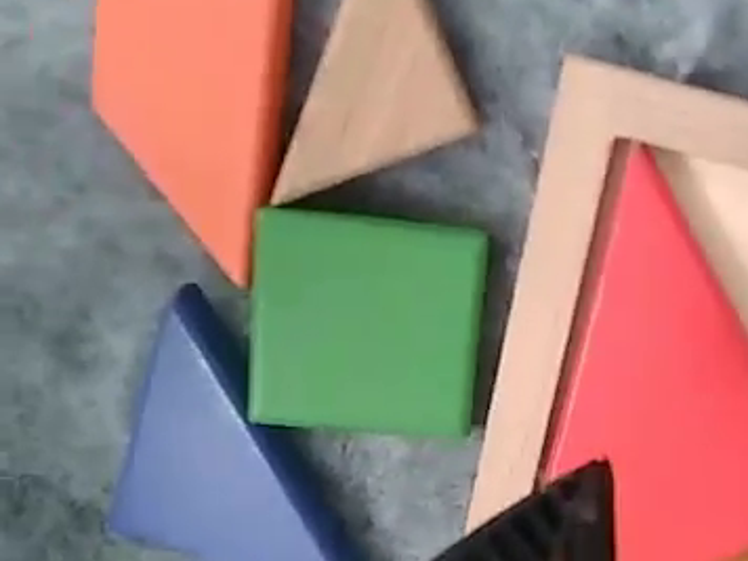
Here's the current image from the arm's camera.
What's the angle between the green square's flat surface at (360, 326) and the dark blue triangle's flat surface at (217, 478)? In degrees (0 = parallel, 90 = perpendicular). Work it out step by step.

Normal (right, down, forward): x=-0.18, y=0.19, z=-0.97
Other normal: x=-0.33, y=0.23, z=-0.91
Result: 10 degrees

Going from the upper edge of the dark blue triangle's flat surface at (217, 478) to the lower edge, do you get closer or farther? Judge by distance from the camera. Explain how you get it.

Normal (right, down, forward): x=-0.33, y=0.23, z=-0.91
Result: Farther

